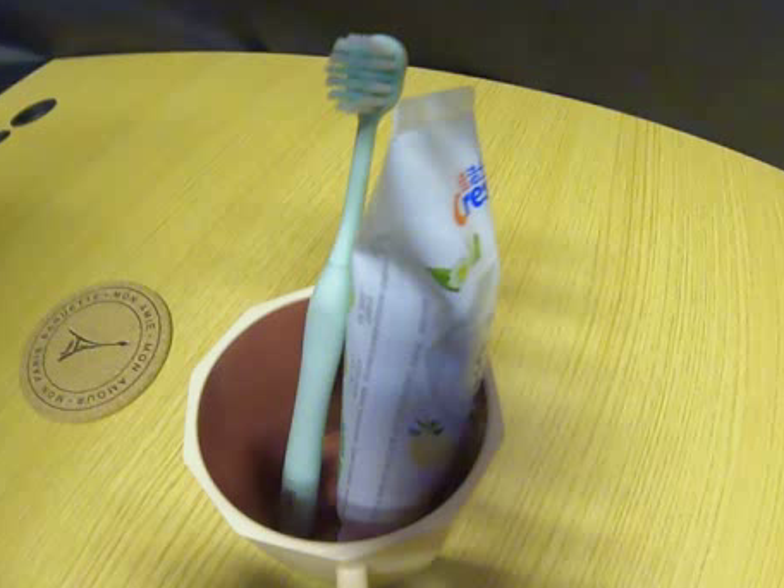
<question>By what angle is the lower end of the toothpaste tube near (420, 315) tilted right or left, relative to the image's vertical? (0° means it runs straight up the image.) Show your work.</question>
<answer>Ends: lower (385, 544); upper (442, 85)
Result: 7° left.</answer>
